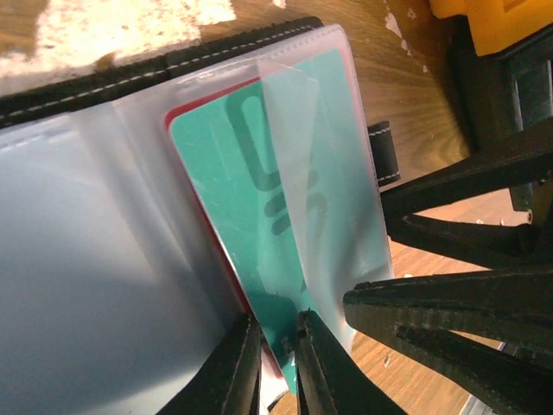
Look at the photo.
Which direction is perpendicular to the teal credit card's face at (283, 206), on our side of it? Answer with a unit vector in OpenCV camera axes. x=0.66, y=0.12, z=-0.74
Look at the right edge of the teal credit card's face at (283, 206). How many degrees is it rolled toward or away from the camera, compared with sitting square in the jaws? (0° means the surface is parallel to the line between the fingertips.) 41° away from the camera.
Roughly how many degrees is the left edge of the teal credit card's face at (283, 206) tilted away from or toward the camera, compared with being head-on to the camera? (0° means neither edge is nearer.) 43° toward the camera.
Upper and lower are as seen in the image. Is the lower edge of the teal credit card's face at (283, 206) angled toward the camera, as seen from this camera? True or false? False.
